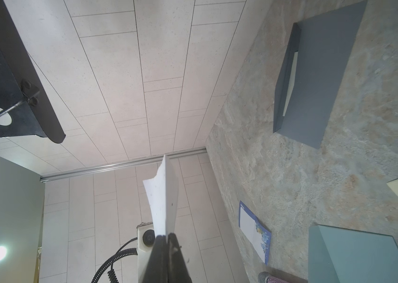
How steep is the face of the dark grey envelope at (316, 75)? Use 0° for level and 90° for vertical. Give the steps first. Normal (right, down, forward): [-0.93, 0.16, -0.32]
Up: [-0.93, 0.16, -0.33]
Result: 1°
